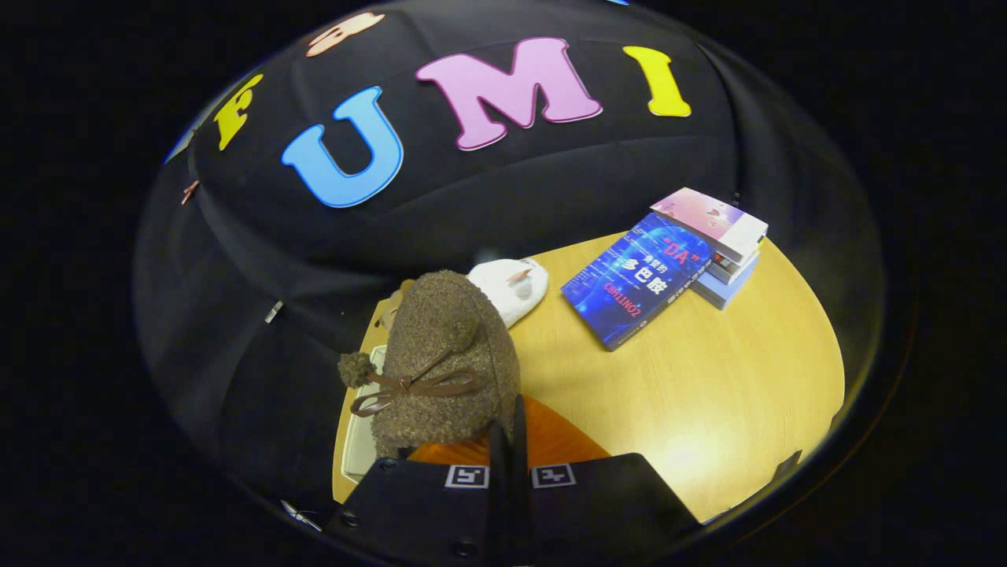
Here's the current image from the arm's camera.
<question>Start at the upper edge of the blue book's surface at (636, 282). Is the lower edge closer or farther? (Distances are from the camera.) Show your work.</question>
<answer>Normal (right, down, forward): [-0.59, -0.51, -0.63]
Result: closer</answer>
